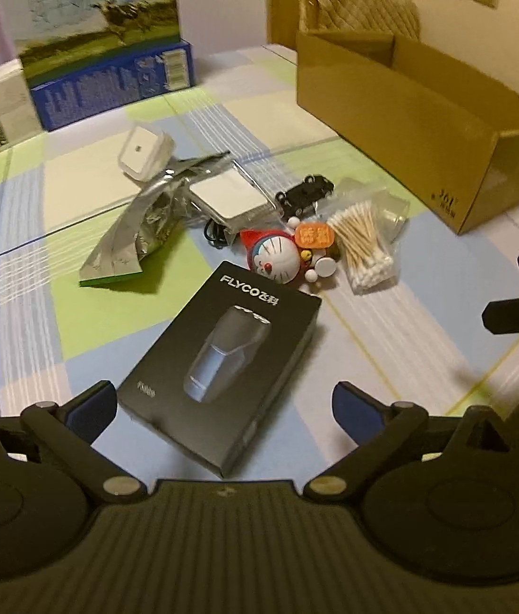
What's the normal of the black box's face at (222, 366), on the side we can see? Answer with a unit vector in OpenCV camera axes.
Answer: [0.02, -0.55, -0.83]
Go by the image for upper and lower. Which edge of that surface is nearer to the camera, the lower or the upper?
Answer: lower
